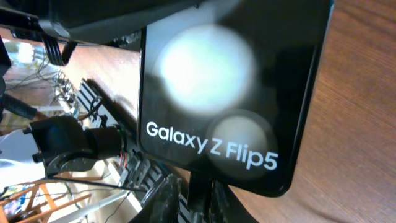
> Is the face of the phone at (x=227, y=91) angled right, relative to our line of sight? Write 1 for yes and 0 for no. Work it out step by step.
Normal (right, down, forward): x=-0.39, y=0.15, z=-0.91
Result: 0
